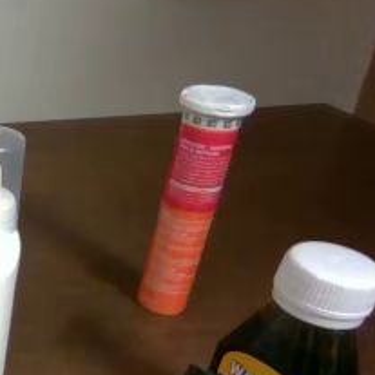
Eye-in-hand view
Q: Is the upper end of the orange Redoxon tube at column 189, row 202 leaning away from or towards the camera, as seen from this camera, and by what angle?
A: 27 degrees towards
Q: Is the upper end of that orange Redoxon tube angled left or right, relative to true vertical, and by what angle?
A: 0 degrees
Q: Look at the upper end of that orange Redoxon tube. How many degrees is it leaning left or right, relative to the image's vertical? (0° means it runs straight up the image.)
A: 15 degrees right
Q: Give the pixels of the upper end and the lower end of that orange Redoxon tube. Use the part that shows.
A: column 220, row 86 and column 159, row 313
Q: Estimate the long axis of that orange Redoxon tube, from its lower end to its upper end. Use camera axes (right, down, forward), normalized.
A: x=0.20, y=-0.88, z=-0.42
